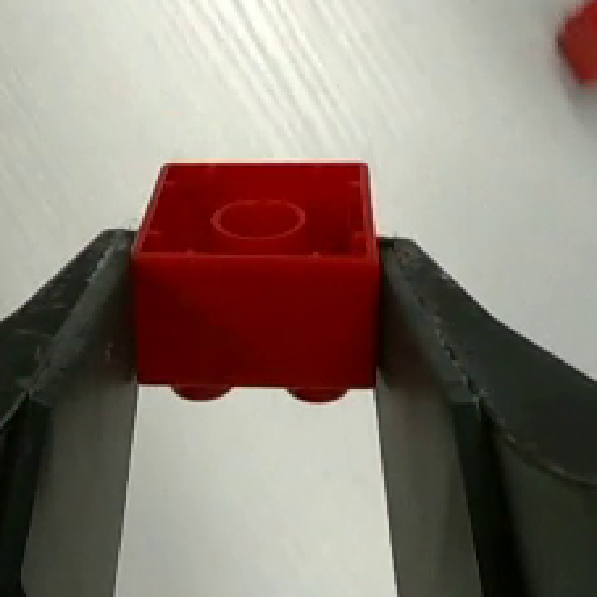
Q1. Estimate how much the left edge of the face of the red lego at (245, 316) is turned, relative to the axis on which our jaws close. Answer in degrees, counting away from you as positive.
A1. 3

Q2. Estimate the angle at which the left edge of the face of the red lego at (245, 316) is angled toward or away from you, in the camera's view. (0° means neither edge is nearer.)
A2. Away by 4°.

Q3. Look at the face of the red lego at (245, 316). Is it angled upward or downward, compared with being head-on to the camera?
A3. Down.

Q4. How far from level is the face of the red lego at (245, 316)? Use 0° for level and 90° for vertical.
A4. 29°.

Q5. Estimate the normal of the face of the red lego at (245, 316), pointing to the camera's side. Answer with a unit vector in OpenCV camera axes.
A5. [-0.02, 0.45, -0.89]

